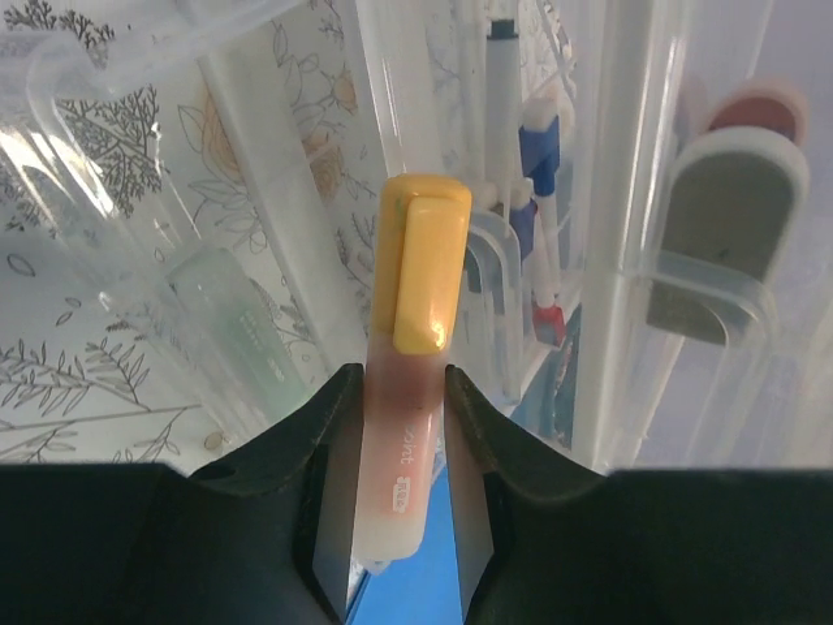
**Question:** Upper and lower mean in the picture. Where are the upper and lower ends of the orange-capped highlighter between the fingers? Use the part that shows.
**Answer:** <429, 174> and <386, 562>

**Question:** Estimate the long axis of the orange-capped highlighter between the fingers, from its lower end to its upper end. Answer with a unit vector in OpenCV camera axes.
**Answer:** [0.10, -0.91, -0.41]

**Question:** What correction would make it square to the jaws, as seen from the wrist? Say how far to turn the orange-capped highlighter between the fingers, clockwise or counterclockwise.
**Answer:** turn it counterclockwise by 6 deg

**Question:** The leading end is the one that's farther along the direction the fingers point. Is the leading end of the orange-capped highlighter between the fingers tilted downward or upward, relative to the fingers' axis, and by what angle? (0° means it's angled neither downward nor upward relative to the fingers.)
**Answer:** upward by 65 deg

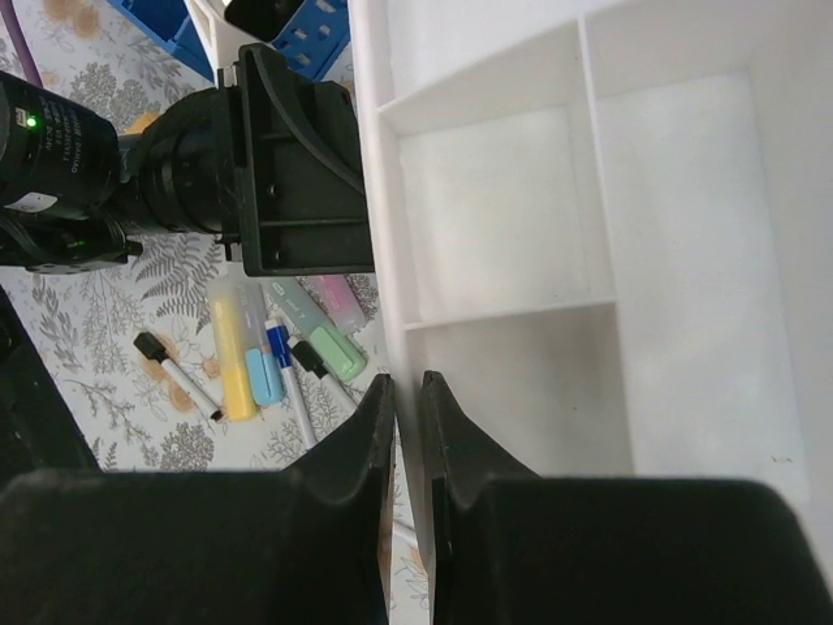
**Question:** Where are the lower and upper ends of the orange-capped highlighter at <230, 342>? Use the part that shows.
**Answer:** <240, 420> and <220, 264>

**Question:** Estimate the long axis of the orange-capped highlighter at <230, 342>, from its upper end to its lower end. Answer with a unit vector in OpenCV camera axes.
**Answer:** [0.17, 0.97, -0.15]

